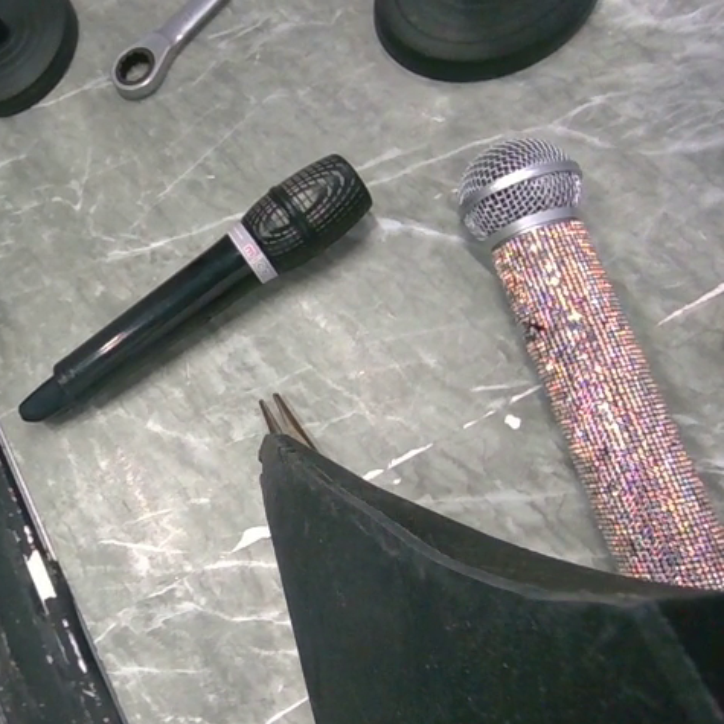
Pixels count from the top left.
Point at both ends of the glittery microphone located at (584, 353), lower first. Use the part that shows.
(682, 590) and (498, 144)
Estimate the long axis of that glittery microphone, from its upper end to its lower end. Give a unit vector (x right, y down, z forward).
(0.29, 0.95, -0.14)
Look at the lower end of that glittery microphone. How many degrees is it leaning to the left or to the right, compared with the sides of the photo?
22° to the right.
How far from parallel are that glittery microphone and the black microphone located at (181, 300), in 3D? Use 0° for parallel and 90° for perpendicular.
74°.
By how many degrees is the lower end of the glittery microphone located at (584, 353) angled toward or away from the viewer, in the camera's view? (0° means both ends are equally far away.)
5° toward the viewer.
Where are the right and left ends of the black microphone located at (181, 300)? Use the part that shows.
(360, 177) and (19, 413)
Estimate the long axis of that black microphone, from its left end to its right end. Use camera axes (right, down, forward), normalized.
(0.84, -0.54, 0.01)
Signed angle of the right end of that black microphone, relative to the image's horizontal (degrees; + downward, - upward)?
-35
